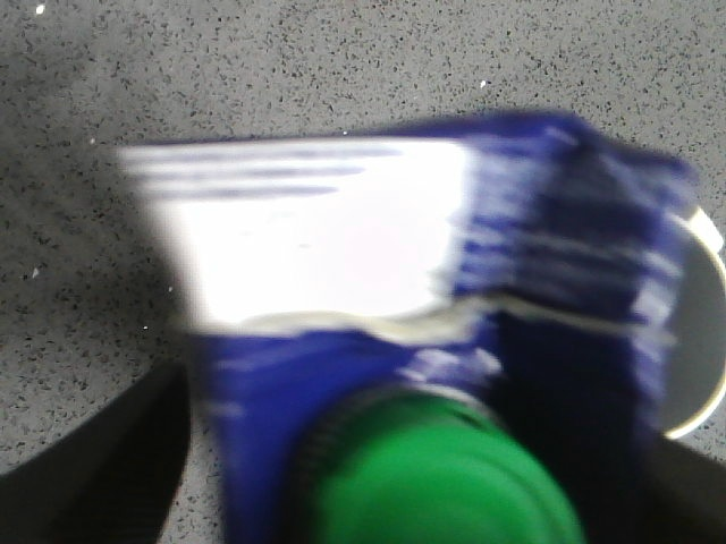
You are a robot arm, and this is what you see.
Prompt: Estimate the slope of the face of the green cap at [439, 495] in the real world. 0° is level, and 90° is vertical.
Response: 21 degrees

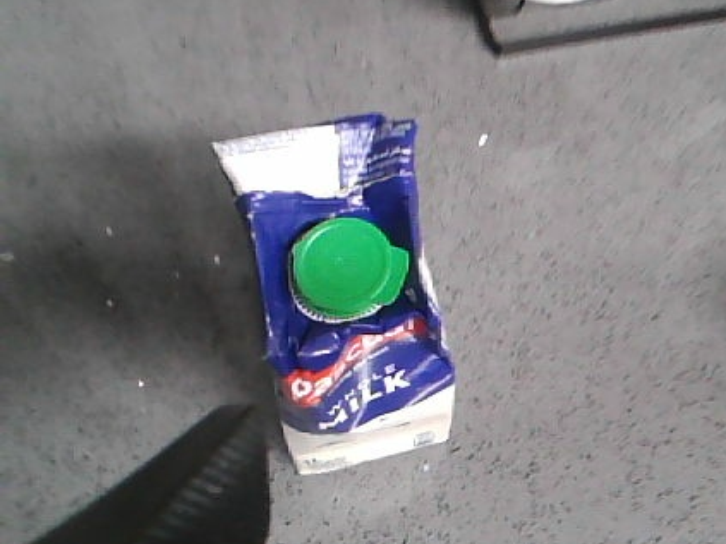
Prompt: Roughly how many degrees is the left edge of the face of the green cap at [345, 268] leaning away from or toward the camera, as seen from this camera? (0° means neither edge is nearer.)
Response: 7 degrees away

